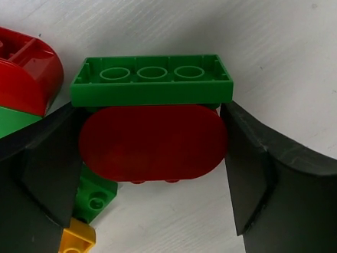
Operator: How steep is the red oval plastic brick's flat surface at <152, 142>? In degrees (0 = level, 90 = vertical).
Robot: 3°
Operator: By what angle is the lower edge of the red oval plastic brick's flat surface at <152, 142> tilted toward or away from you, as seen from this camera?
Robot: away from me by 35°
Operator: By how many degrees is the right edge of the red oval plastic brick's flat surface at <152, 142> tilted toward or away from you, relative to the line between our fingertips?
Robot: away from me by 2°
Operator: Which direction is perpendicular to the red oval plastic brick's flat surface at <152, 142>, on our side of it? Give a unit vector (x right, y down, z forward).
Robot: (0.04, 0.52, -0.85)
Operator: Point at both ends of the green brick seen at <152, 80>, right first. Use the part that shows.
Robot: <232, 77> and <70, 83>
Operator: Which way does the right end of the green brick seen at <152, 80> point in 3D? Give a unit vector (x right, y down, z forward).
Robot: (1.00, -0.04, 0.01)
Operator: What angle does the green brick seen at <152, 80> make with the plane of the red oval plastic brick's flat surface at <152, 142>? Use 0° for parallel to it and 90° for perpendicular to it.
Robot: 0°
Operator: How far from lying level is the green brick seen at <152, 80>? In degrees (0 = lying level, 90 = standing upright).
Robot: 3°
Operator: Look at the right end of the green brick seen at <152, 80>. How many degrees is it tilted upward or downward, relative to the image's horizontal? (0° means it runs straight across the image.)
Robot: upward by 2°
